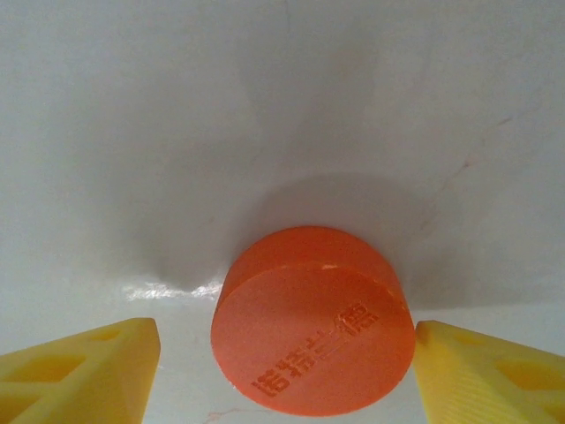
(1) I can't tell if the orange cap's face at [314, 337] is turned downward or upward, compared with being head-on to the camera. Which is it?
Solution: down
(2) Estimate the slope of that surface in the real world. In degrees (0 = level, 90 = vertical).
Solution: 2°
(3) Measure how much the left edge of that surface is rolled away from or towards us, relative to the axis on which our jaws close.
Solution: away by 3°
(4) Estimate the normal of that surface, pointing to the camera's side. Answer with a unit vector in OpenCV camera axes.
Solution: x=-0.06, y=0.37, z=-0.93
